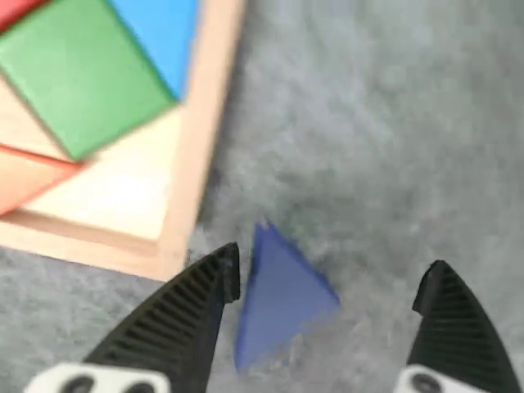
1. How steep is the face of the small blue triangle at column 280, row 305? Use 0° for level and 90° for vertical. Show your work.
Normal (right, down, forward): (0.08, 0.43, -0.90)
Up: (0.06, 0.40, -0.91)
Result: 2 degrees
